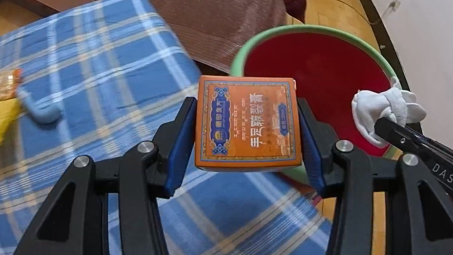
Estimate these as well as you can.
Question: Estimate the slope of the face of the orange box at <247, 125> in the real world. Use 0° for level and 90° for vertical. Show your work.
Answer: Normal (right, down, forward): (-0.02, -0.21, -0.98)
Up: (0.14, -0.45, -0.88)
Result: 18 deg

